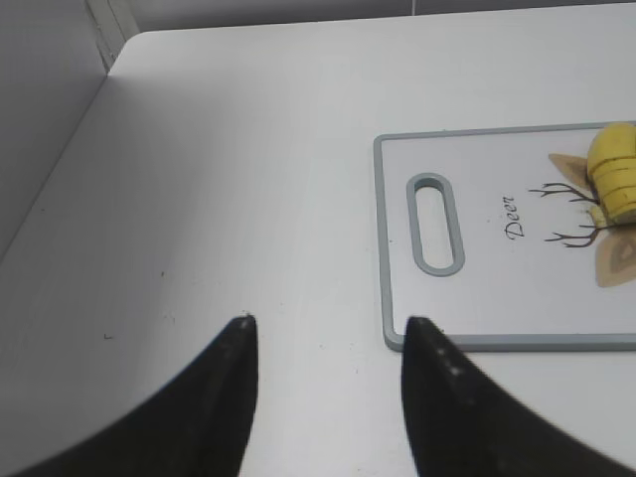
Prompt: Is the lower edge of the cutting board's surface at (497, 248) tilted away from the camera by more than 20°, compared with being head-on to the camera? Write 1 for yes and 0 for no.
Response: 0

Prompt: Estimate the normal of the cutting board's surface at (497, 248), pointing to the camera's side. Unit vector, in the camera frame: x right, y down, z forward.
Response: [-0.09, -0.61, -0.79]

